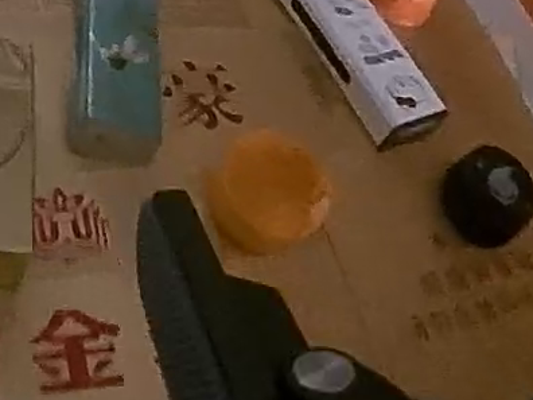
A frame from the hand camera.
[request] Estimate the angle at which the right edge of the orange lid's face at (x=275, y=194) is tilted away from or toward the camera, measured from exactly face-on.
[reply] away from the camera by 25°
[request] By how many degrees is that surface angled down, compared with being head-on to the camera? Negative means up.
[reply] -23
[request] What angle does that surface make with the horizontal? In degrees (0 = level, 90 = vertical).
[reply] 11°
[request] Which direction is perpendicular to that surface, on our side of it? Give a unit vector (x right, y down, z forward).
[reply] x=0.39, y=-0.35, z=-0.85
